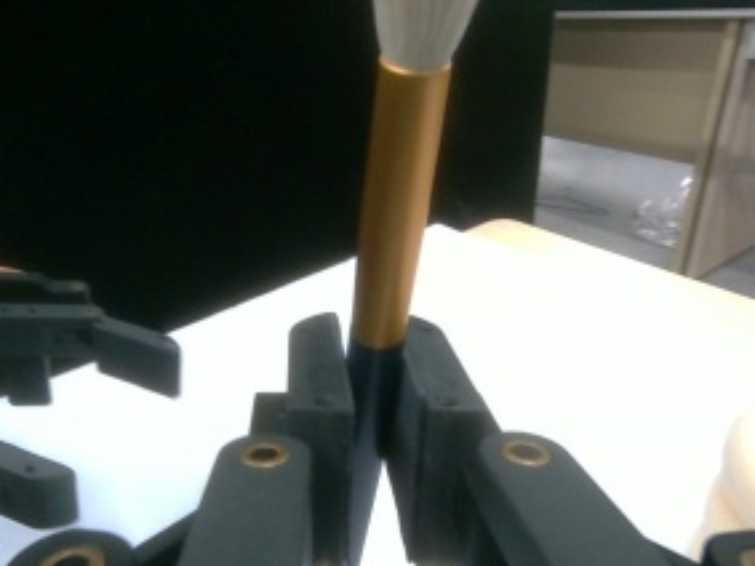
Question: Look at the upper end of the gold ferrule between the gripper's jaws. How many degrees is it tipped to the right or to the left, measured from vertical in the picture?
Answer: 9° right.

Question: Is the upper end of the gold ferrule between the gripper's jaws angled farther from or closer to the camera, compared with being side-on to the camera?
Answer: Closer.

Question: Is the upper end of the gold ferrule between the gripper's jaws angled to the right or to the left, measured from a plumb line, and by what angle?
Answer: 11° right.

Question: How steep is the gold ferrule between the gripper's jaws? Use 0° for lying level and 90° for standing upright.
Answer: 79°.

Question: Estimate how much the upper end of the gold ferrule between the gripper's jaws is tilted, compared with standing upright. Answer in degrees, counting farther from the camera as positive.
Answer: 1

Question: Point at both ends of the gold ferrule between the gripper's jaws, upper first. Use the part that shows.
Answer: [417, 65] and [375, 347]

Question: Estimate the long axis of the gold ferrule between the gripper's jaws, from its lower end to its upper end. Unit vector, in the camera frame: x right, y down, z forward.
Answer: x=0.12, y=-0.88, z=-0.47

